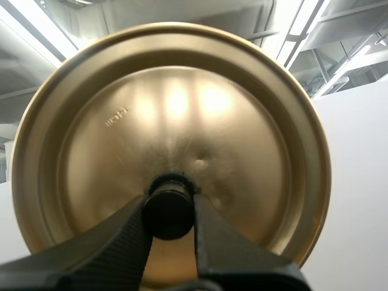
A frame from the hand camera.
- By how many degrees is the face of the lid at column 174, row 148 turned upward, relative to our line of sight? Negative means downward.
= -4
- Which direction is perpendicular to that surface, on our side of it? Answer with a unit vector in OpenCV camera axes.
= (-0.01, 0.06, -1.00)
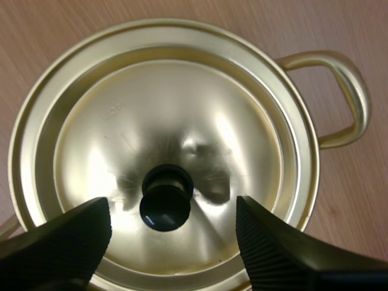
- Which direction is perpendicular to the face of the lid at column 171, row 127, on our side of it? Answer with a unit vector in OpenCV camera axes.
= (0.03, 0.22, -0.98)
